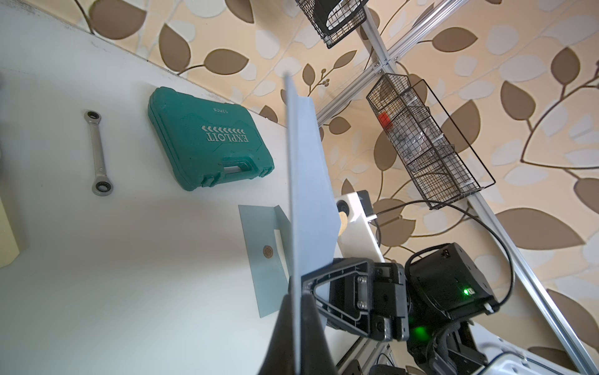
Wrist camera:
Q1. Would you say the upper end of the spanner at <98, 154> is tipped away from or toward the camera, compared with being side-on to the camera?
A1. Away from the camera

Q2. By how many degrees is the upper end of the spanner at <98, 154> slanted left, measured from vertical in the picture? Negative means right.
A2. 8

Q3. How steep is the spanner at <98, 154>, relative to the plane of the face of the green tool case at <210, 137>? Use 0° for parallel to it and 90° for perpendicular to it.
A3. 2°

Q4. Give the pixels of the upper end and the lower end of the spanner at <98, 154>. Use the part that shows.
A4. <92, 110> and <103, 196>

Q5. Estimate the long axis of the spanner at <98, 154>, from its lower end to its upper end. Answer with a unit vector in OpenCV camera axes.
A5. (-0.40, -0.87, 0.29)

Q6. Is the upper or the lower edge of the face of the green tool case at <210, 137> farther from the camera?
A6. The upper edge

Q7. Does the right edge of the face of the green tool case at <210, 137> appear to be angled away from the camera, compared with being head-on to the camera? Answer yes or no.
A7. Yes

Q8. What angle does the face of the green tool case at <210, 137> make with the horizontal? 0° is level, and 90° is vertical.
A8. 1°

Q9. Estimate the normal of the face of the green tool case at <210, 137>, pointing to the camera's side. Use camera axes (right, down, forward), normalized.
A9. (0.72, -0.46, -0.52)

